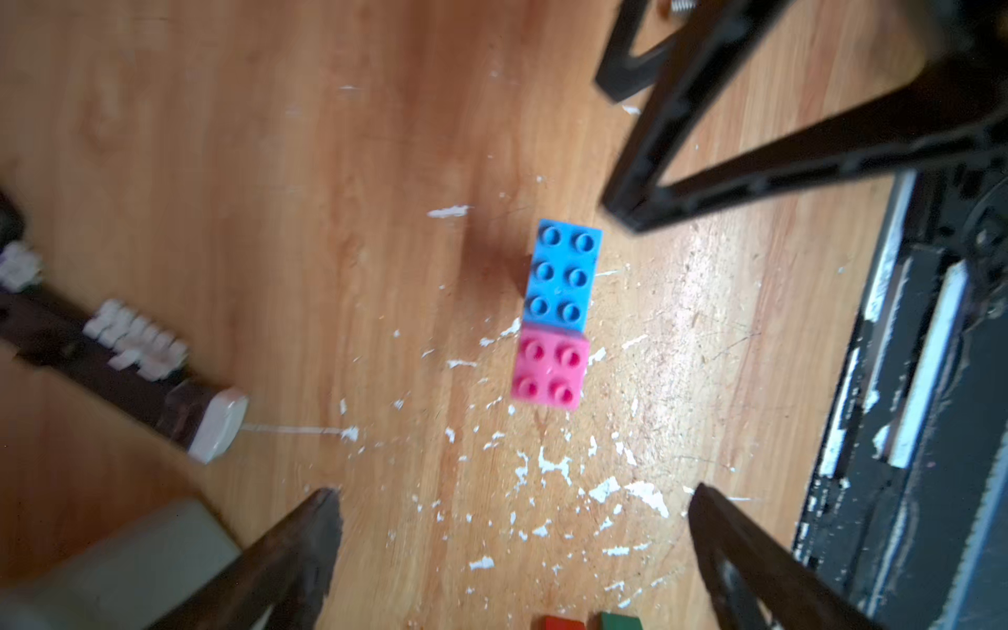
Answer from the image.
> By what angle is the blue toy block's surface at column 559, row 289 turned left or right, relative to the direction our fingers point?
1 degree left.
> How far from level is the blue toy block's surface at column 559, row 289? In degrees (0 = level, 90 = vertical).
8 degrees.
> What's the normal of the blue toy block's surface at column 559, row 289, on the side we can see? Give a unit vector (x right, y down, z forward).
[-0.03, 0.01, -1.00]
